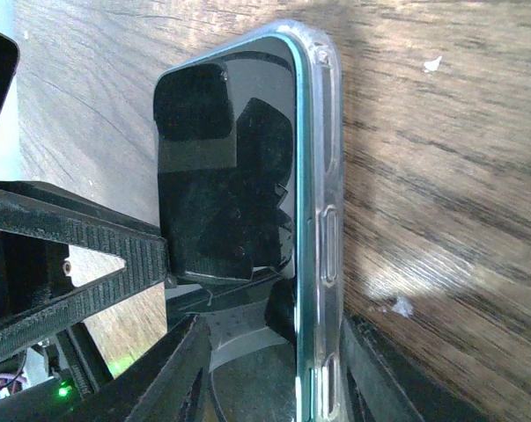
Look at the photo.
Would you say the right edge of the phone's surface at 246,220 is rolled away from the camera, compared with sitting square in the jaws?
nope
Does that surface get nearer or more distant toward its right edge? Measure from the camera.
nearer
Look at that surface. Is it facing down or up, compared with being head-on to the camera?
down
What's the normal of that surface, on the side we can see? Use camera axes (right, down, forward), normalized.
(-0.71, 0.09, -0.70)
